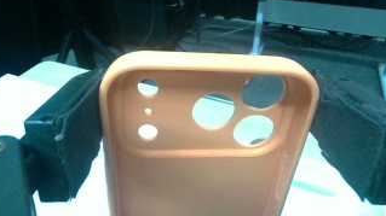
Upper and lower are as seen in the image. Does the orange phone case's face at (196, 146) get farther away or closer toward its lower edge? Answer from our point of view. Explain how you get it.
Normal (right, down, forward): (0.09, 0.45, -0.89)
Result: farther away
